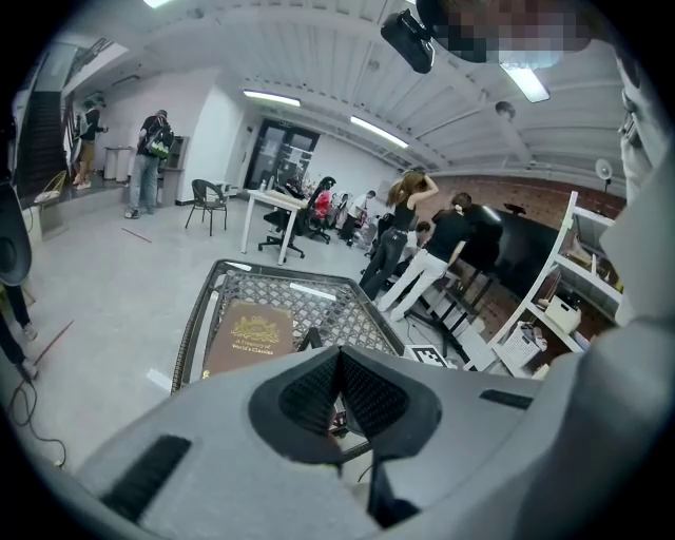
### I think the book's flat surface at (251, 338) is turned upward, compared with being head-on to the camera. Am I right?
Yes.

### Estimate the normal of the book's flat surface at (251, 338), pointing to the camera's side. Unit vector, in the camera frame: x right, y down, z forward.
x=0.37, y=-0.84, z=-0.41

